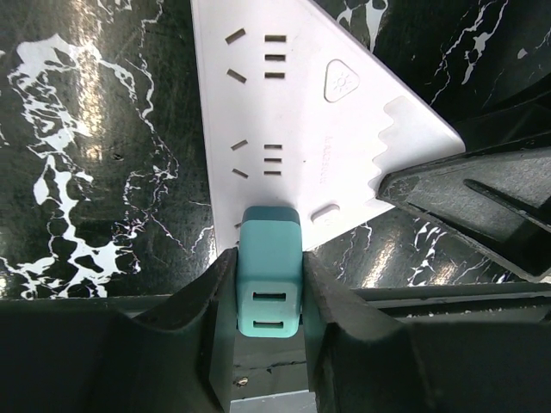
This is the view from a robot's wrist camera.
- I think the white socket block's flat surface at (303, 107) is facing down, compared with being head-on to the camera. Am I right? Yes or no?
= Yes.
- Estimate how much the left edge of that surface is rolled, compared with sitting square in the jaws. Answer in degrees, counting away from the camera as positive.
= -4
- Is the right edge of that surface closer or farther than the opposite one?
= Farther.
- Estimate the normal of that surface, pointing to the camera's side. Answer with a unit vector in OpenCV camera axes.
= [0.07, 0.56, -0.82]
